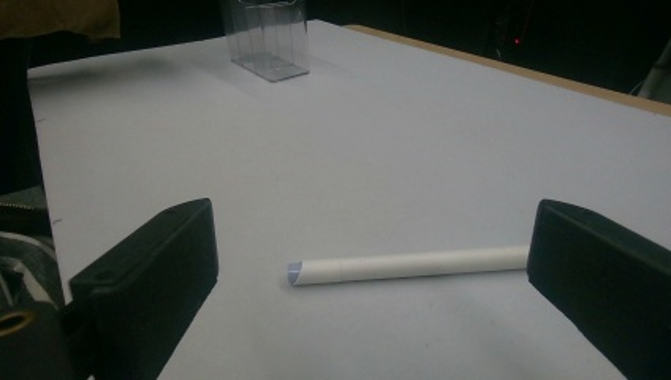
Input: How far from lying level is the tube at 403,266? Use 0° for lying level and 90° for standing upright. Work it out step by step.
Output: Ends: right 531,257; left 288,273
Axis, left to right (right, down, forward): x=1.00, y=-0.05, z=0.06
Up: x=0.00, y=-0.80, z=-0.60
Result: 0 deg
